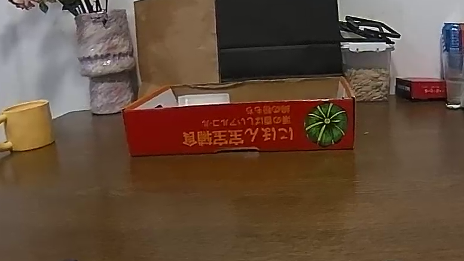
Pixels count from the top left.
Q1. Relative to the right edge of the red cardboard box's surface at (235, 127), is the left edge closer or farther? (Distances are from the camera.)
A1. farther

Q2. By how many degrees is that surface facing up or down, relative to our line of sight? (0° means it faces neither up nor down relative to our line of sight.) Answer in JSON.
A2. {"direction": "down", "degrees": 16}

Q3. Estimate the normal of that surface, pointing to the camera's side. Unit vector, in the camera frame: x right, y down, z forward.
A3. (-0.15, 0.28, -0.95)

